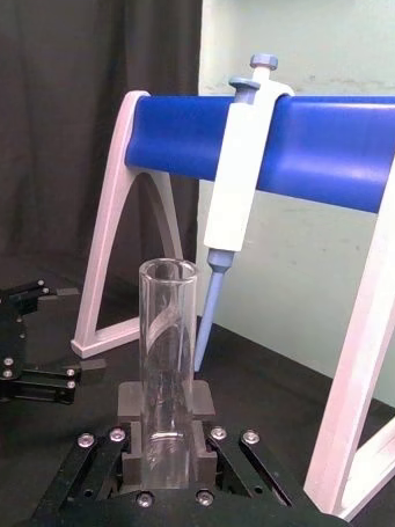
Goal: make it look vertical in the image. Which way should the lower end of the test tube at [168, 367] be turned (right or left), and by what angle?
turn it right by 2 degrees
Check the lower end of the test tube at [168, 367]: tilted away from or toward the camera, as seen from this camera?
away from the camera
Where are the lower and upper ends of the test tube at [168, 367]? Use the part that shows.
[164, 489] and [172, 258]
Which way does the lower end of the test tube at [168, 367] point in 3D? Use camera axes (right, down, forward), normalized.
x=-0.05, y=0.95, z=0.31
